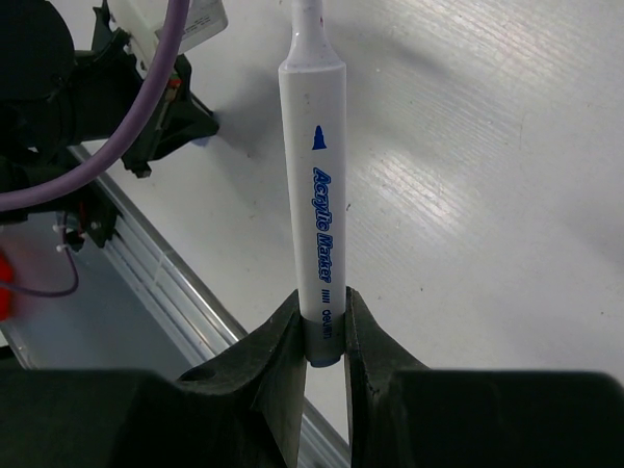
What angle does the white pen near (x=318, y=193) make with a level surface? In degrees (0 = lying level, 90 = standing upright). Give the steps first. Ends: upper (x=313, y=0); lower (x=323, y=366)
Axis, lower to upper (right, down, forward): [-0.03, -0.83, -0.56]
Up: [-0.62, 0.15, -0.77]
Result: 19°
